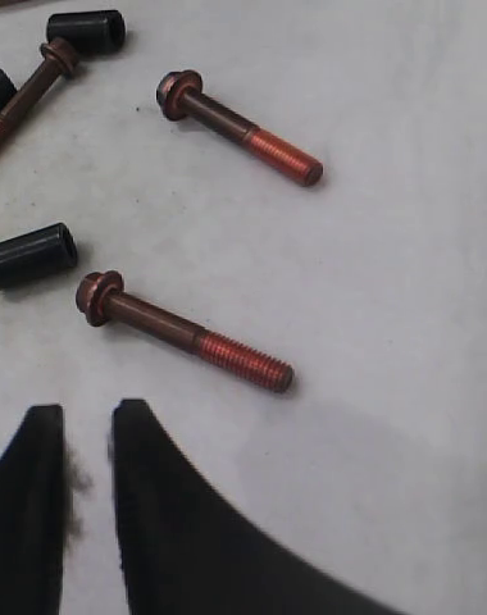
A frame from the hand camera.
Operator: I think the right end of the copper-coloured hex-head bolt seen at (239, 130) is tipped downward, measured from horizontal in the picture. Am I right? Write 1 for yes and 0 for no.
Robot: 1
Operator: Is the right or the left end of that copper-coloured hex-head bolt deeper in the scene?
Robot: Left
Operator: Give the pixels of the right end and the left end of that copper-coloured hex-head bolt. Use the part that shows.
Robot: (318, 180) and (161, 80)
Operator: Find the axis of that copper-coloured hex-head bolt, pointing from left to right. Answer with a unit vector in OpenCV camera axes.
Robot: [0.70, 0.61, -0.36]
